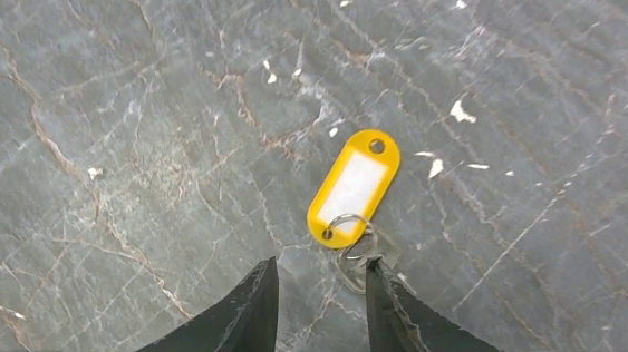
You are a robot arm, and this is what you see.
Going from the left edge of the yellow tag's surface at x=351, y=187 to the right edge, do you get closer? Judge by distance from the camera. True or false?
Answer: False
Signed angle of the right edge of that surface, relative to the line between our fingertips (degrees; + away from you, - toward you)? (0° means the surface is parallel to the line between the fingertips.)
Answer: 6
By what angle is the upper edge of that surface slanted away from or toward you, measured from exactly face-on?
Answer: Away from me by 11°
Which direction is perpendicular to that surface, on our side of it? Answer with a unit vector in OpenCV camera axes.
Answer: [0.07, -0.21, -0.98]
